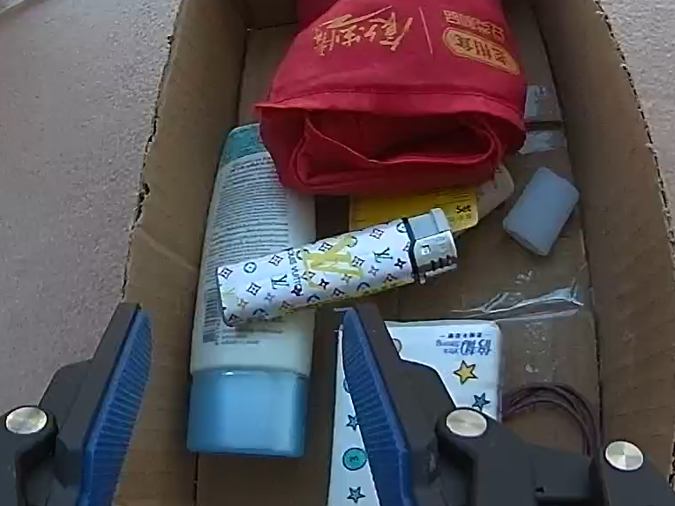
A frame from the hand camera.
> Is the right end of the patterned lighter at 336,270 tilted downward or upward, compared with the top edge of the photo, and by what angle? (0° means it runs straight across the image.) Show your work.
Ends: right 453,236; left 218,301
Result: 16 degrees up
